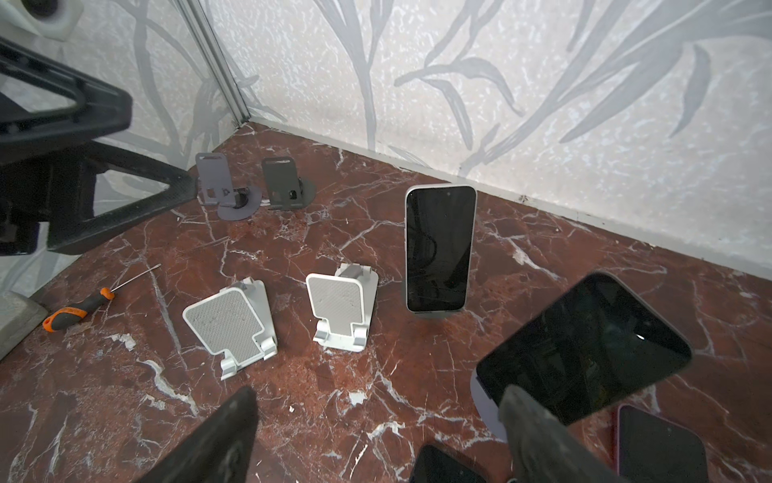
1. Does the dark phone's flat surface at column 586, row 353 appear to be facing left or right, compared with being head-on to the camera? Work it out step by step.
Normal (right, down, forward): [-0.73, 0.00, -0.69]
Result: Left
